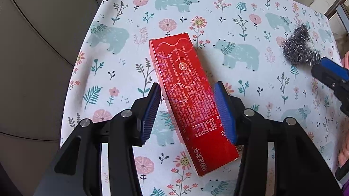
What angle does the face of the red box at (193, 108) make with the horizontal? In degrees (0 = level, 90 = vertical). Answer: 2 degrees
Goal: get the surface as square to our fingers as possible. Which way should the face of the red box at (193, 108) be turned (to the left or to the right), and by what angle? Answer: turn it left by 7 degrees
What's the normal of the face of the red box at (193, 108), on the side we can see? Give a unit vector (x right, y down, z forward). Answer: x=0.02, y=-0.15, z=-0.99
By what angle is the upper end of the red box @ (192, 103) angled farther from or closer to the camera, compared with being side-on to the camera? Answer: farther by 5 degrees
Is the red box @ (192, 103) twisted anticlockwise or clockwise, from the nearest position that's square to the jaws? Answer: anticlockwise
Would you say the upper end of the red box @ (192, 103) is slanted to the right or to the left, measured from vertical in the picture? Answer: left
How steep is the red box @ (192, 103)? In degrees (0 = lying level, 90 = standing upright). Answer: 1 degree
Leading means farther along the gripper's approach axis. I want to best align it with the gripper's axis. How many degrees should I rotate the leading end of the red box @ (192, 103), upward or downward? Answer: turn it down by 48 degrees
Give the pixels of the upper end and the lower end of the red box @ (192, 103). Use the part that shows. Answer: (170, 33) and (216, 171)
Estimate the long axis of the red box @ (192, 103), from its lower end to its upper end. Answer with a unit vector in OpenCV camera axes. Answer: x=-0.28, y=-0.95, z=0.14
